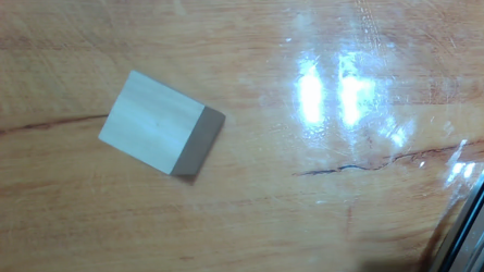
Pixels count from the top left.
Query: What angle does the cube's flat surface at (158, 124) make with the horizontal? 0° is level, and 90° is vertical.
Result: 1°.
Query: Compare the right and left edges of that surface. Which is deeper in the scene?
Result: Left.
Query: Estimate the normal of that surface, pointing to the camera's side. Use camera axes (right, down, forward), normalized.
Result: x=-0.23, y=-0.04, z=-0.97
